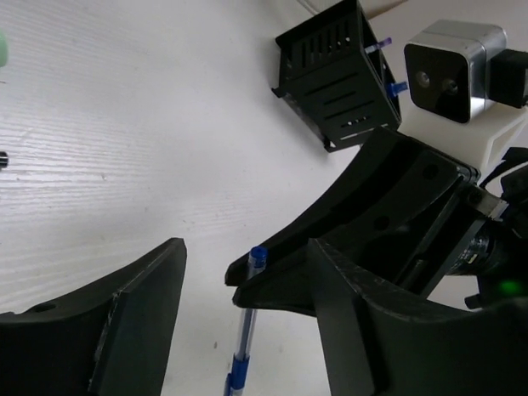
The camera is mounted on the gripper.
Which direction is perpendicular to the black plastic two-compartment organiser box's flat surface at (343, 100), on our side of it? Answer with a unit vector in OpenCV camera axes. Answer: x=-0.07, y=0.91, z=-0.41
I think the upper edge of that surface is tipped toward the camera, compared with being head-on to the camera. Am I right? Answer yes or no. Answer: yes
